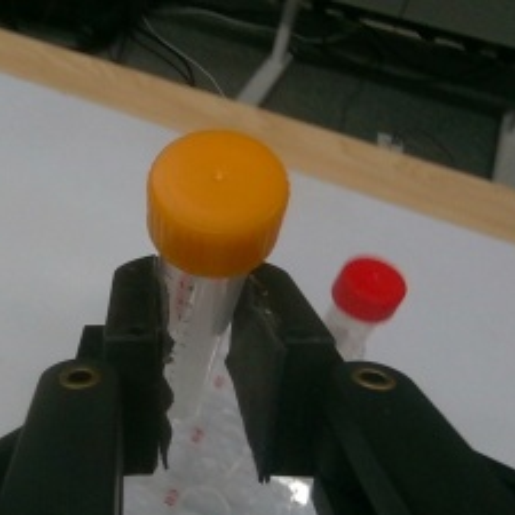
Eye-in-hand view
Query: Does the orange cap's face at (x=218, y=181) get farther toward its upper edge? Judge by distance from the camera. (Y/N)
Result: Y
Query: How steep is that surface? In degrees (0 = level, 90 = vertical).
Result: 13 deg
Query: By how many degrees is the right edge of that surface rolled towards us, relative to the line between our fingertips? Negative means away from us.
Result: 4
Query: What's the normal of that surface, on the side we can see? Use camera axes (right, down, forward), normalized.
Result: x=0.13, y=-0.48, z=-0.87
